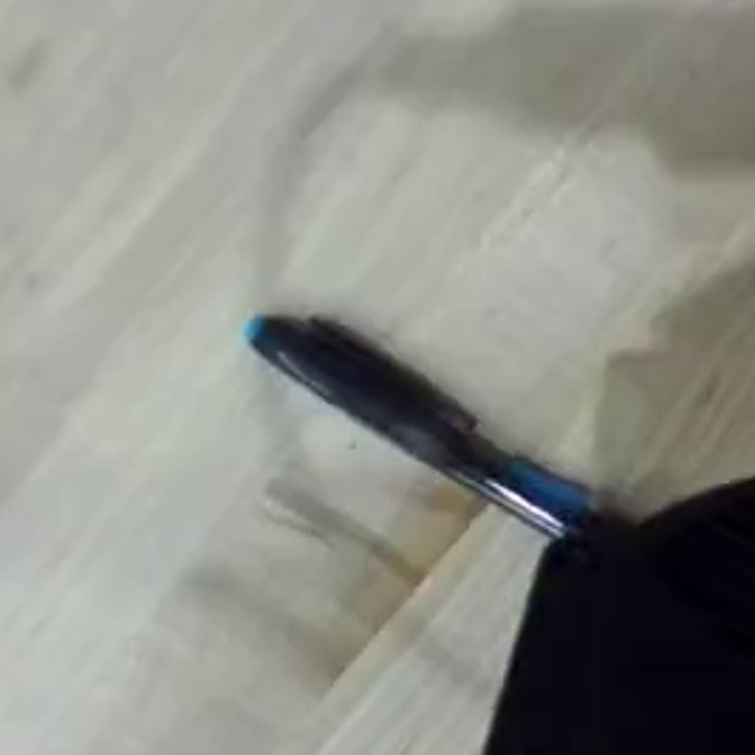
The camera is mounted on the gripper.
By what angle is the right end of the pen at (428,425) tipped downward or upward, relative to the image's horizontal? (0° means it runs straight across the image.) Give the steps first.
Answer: Ends: right (579,529); left (260,310)
Result: 34 degrees down
